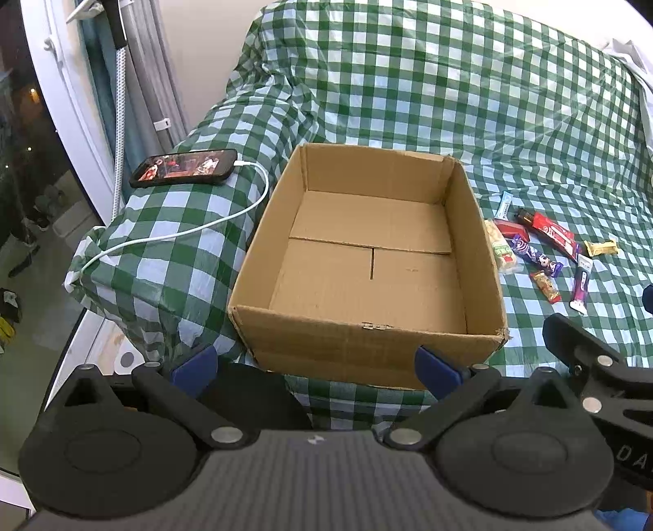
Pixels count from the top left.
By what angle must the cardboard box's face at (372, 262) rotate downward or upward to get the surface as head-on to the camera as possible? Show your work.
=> Normal (right, down, forward): x=-0.03, y=-0.65, z=-0.76
Result: turn it down by 42°
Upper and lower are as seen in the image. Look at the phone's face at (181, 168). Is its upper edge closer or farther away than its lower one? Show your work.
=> Normal (right, down, forward): x=0.05, y=-0.65, z=-0.76
Result: farther away
